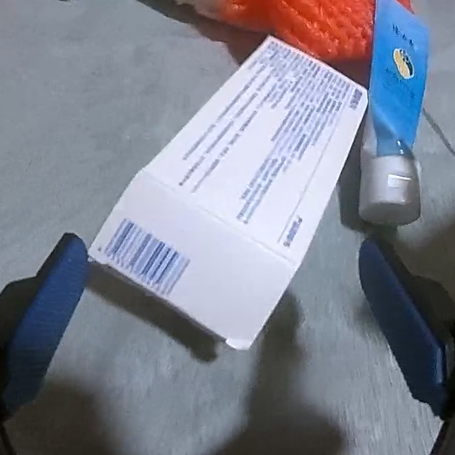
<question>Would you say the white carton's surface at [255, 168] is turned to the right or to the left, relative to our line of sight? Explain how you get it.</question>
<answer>Normal (right, down, forward): [0.24, -0.47, -0.85]
Result: To the right.</answer>
